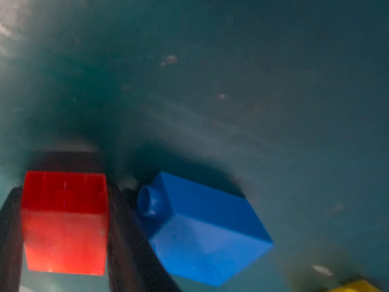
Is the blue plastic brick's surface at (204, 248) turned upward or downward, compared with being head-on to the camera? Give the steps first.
Normal (right, down, forward): (0.35, 0.64, -0.68)
Result: down
